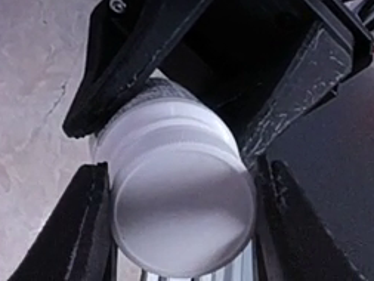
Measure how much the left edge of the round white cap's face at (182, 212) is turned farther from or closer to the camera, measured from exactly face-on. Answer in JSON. {"direction": "closer", "degrees": 2}
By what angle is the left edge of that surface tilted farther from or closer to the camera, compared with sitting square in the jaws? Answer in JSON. {"direction": "closer", "degrees": 2}
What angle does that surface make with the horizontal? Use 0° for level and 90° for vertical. 50°
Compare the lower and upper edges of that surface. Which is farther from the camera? the lower edge
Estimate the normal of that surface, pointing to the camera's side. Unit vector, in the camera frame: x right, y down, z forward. [0.05, 0.20, -0.98]
